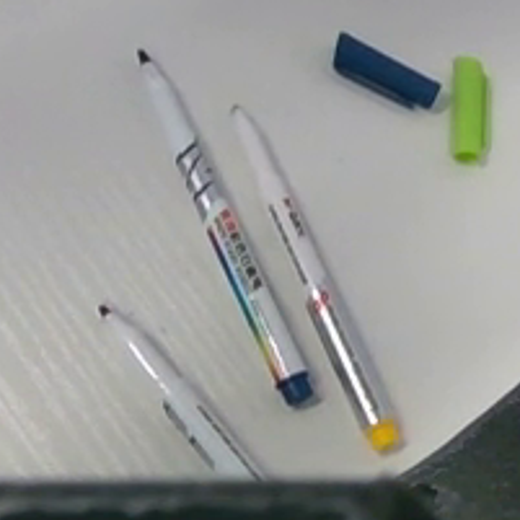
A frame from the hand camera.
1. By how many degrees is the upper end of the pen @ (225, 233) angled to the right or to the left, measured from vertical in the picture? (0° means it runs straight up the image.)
24° left.
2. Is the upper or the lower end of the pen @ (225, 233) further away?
Upper.
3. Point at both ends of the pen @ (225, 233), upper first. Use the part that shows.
(142, 49) and (304, 408)
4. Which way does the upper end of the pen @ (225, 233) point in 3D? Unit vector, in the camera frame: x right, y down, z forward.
(-0.37, -0.86, 0.35)
